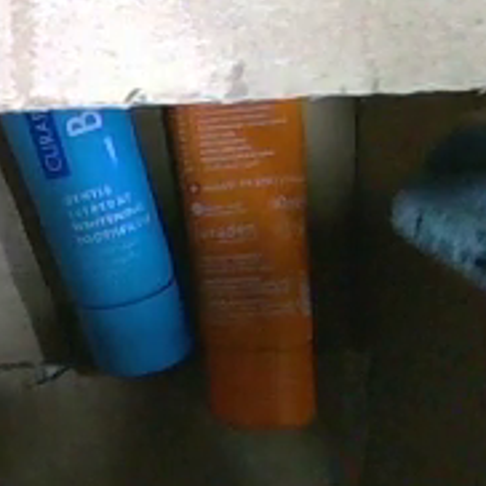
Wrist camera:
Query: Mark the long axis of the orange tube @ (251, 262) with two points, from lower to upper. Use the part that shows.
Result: (268, 428) and (233, 101)
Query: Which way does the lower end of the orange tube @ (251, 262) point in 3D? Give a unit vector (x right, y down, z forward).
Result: [0.09, 0.98, 0.18]
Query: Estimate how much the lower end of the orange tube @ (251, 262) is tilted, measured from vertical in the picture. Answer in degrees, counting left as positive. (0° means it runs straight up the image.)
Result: -6
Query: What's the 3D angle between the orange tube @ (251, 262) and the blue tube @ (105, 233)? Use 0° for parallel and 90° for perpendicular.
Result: 12°
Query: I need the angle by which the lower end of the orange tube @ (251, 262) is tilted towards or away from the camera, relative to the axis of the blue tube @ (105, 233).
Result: 7° towards the camera
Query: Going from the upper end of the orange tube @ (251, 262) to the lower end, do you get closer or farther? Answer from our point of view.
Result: farther
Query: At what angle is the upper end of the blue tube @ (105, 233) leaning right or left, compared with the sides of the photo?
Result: 18° left
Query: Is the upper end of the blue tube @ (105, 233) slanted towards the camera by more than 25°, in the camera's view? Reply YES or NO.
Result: NO
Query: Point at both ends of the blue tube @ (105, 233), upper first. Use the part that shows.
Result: (61, 96) and (149, 373)
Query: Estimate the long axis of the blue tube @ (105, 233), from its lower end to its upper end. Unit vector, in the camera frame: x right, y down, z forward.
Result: [-0.25, -0.92, -0.30]
